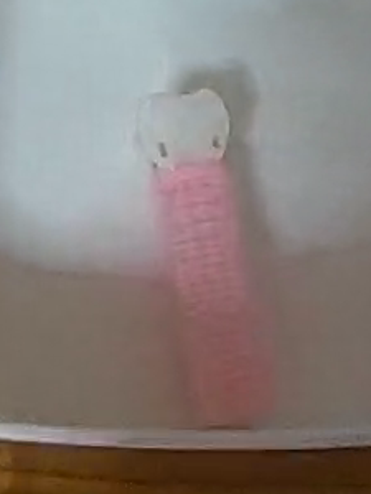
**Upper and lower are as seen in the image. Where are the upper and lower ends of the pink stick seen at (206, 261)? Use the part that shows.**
(176, 92) and (238, 429)

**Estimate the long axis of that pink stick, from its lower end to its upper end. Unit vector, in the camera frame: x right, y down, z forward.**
x=-0.17, y=-0.98, z=-0.05

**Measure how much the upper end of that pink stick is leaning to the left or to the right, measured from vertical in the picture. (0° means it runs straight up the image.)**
Left by 10°.

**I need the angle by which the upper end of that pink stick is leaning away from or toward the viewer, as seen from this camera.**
Toward by 4°.

